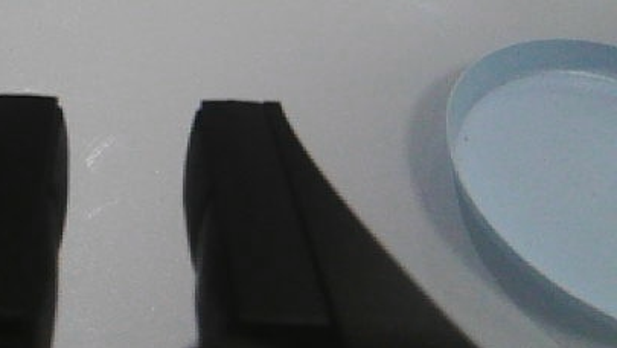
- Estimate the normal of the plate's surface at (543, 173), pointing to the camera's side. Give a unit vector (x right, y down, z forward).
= [0.15, -0.57, -0.81]
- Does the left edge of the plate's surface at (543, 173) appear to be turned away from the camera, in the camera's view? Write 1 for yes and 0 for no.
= 0
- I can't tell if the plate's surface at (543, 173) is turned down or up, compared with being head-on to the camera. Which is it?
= up
